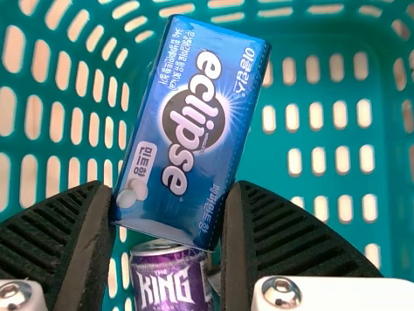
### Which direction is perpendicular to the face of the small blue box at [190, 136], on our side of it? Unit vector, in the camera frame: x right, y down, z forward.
[0.08, -0.05, -0.99]

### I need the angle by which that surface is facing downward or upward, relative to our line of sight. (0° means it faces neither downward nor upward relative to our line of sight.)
6° upward

